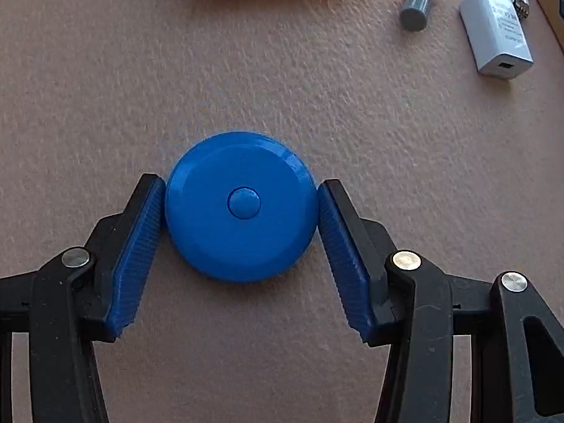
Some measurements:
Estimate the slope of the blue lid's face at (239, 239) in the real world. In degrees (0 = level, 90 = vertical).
12°.
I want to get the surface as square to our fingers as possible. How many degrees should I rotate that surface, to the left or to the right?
Turn it 3° left.
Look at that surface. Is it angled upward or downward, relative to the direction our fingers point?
Up.
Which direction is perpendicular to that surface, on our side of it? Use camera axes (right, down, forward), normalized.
(0.16, 0.01, -0.99)
